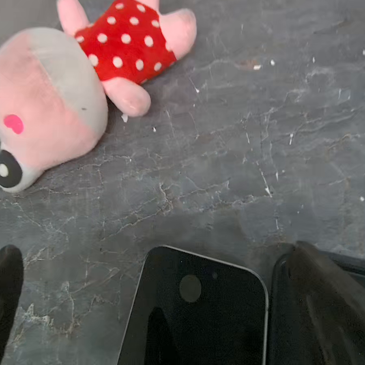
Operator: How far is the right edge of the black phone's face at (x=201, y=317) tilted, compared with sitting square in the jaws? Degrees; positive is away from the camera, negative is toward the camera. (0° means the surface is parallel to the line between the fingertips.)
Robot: -17
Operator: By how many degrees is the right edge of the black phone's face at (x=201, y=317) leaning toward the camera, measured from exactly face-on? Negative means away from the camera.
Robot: 9
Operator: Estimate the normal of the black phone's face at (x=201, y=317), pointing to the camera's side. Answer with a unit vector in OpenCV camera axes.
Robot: x=-0.21, y=-0.43, z=-0.88
